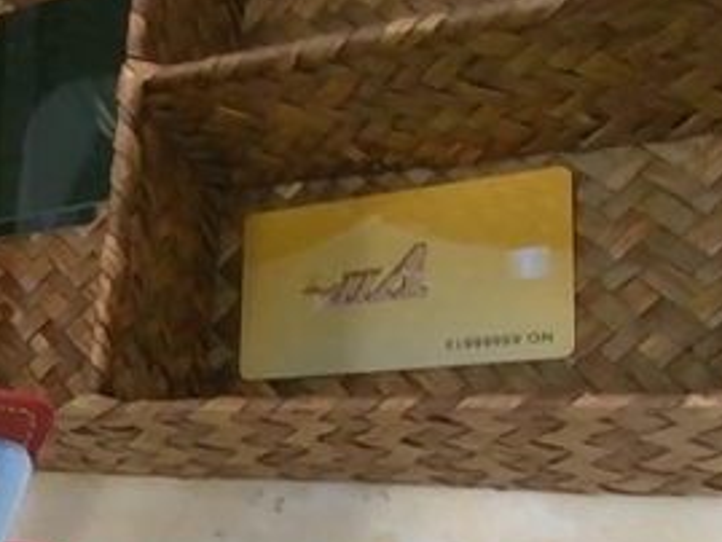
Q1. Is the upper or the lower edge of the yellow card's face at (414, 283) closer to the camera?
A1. lower

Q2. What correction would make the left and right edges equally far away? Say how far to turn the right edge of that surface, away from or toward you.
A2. turn it 12 degrees away from me

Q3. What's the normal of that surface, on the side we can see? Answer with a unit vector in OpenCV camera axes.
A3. x=-0.22, y=-0.33, z=-0.92

